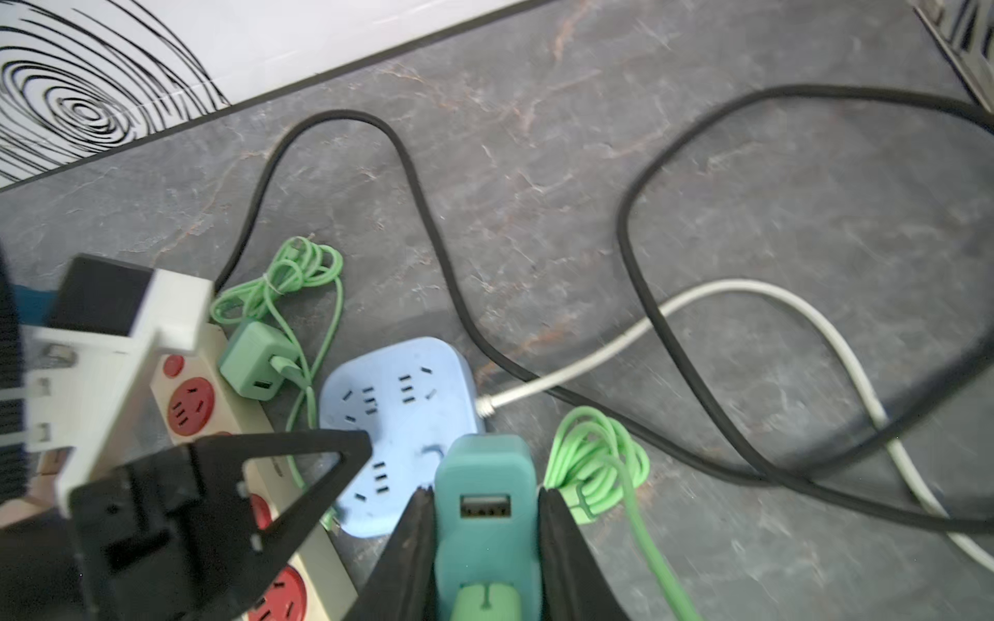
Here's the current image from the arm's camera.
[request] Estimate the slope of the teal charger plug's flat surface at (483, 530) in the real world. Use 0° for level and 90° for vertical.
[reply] 13°.
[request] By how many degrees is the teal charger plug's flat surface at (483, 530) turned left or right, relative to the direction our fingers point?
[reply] Right by 1°.
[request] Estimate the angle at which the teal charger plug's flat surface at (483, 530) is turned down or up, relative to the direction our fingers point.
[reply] Up by 37°.
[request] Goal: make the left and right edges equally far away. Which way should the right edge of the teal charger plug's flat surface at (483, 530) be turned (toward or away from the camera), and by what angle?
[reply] Turn it toward the camera by 1°.
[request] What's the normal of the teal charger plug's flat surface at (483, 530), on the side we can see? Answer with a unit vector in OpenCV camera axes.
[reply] x=0.05, y=-0.18, z=-0.98
